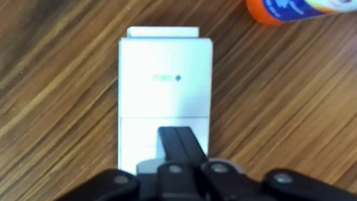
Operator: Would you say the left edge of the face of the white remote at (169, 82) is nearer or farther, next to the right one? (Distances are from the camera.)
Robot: Nearer.
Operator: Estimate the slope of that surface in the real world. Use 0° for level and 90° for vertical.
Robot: 4 deg.
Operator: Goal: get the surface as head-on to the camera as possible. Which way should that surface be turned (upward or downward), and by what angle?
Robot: Turn it 4 deg up.
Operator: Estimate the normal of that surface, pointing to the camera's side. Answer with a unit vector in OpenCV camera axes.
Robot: (0.18, 0.12, -0.98)
